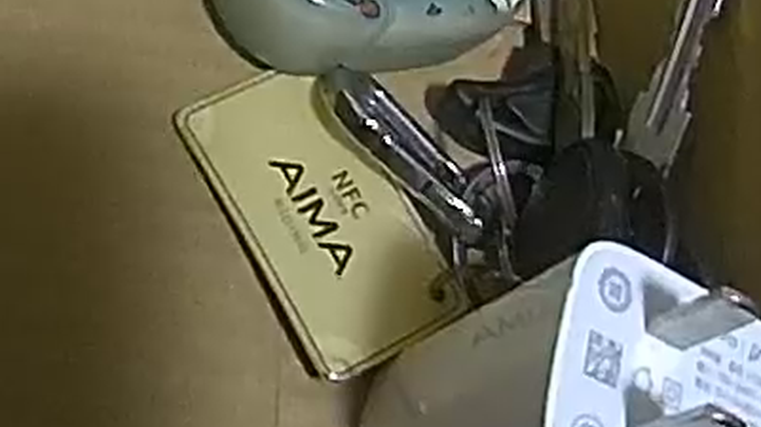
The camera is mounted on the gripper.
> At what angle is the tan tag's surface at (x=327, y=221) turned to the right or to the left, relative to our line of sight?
21° right
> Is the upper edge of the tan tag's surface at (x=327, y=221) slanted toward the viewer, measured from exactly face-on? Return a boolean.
false
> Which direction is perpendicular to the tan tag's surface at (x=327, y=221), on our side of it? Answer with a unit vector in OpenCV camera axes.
[0.38, -0.33, -0.87]
